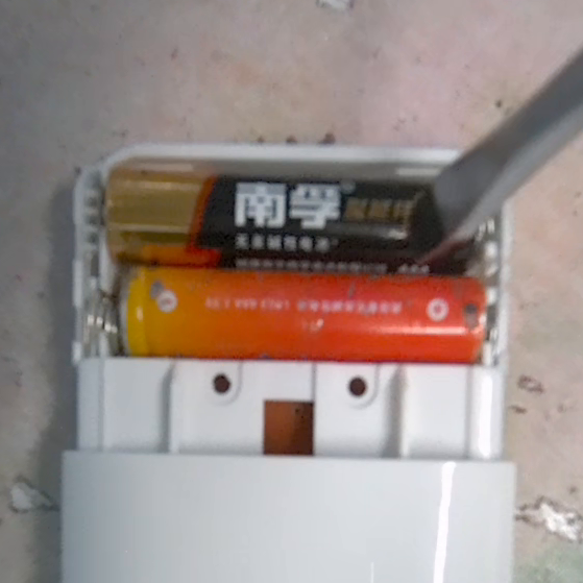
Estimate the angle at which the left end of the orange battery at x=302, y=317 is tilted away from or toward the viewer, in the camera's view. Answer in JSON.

{"direction": "toward", "degrees": 1}

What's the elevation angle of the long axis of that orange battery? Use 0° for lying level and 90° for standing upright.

3 deg

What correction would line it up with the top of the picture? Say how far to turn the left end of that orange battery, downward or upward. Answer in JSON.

{"turn": "down", "degrees": 2}

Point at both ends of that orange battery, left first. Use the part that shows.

x=119, y=312 and x=487, y=323

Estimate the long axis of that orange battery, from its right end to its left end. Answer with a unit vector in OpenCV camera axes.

[-1.00, -0.03, 0.00]

